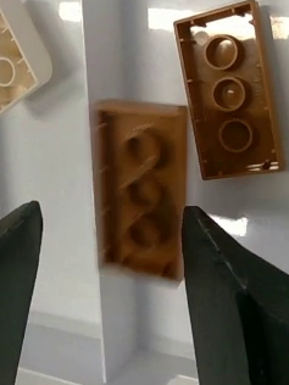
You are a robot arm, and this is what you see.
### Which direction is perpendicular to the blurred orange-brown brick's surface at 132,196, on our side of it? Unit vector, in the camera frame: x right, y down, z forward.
x=-0.45, y=0.19, z=-0.87

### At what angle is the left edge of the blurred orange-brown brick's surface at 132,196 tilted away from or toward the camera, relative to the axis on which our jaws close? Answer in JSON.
{"direction": "away", "degrees": 28}

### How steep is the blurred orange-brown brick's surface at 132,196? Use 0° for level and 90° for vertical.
3°

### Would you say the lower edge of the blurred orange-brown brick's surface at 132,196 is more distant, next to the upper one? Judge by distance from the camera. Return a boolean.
True

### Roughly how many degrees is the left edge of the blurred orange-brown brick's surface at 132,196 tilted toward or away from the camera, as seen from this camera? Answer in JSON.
{"direction": "away", "degrees": 29}

